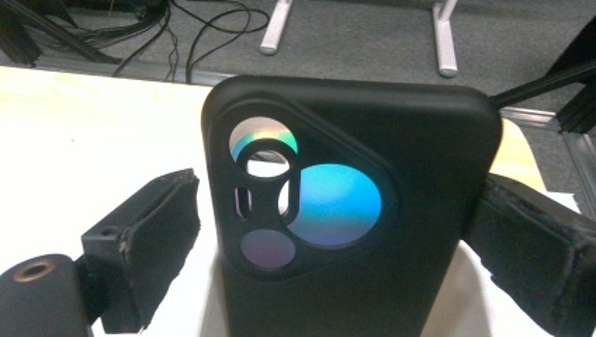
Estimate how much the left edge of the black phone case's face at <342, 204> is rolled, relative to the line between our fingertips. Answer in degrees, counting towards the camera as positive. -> -1
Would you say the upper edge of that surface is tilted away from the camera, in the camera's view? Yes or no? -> No
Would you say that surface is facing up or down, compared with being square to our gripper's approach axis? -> Down
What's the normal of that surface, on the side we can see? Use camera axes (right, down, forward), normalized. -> x=-0.01, y=0.46, z=-0.89
